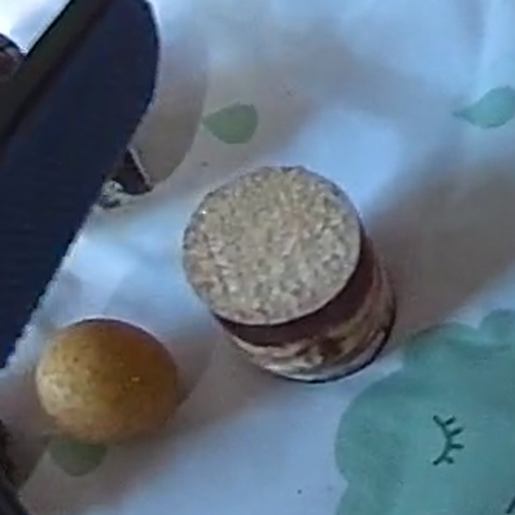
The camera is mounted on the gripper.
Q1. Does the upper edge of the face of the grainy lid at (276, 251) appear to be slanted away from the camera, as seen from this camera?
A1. yep

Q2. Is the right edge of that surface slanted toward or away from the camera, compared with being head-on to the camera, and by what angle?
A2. 18° toward

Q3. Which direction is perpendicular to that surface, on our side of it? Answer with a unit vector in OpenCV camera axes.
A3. [-0.29, -0.47, -0.83]

